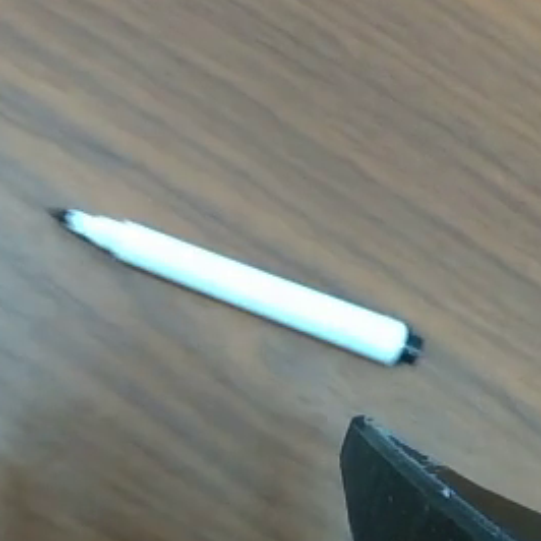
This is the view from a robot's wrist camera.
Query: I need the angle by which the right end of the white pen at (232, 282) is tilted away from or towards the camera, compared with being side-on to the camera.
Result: 1° away
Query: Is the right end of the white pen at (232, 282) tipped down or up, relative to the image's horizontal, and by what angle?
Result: 21° down
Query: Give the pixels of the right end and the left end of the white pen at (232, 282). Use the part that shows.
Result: (420, 353) and (50, 213)
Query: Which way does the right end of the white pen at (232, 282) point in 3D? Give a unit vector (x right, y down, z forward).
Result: (0.93, 0.36, 0.06)
